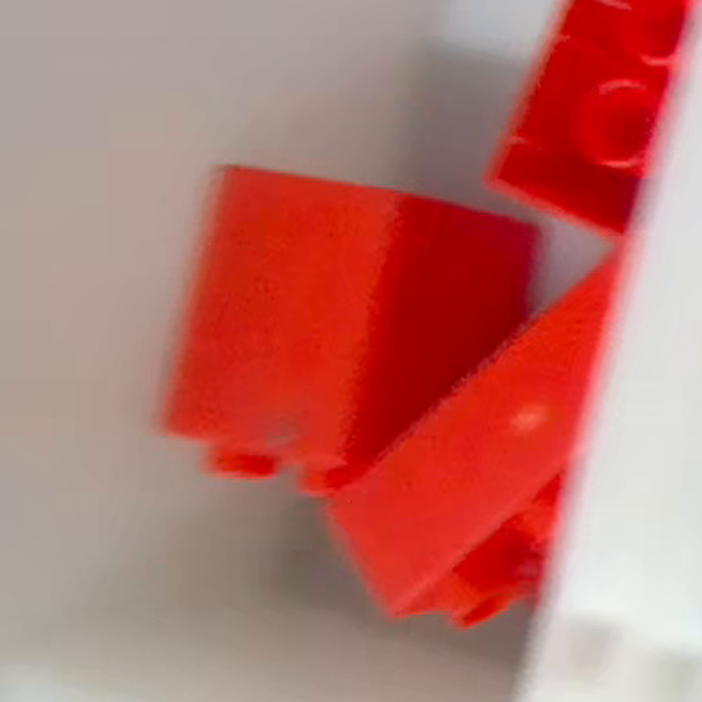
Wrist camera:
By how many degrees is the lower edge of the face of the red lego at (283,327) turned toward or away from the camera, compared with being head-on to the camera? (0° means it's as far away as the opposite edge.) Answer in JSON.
{"direction": "toward", "degrees": 7}
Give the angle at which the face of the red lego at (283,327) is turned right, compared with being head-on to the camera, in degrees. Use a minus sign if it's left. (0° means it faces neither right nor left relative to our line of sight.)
-45
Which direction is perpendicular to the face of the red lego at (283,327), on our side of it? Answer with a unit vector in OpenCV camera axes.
(-0.68, -0.08, -0.73)
